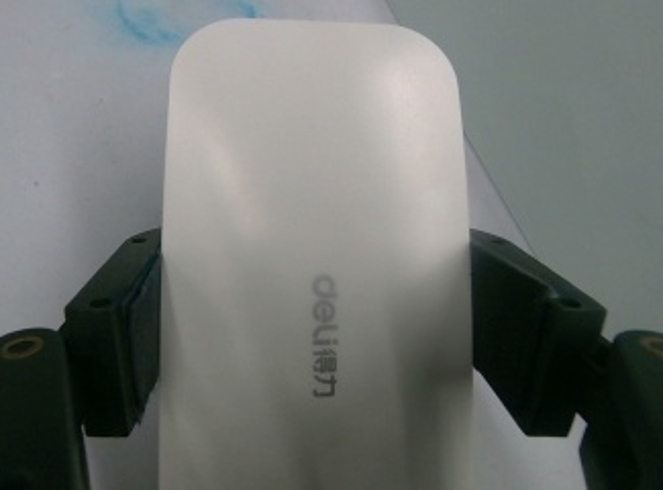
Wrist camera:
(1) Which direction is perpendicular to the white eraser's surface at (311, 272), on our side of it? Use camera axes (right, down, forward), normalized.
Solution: [0.17, -0.03, -0.99]
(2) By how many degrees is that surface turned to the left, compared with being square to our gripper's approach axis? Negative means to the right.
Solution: -2
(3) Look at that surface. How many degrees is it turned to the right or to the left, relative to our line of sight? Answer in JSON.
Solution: {"direction": "right", "degrees": 7}
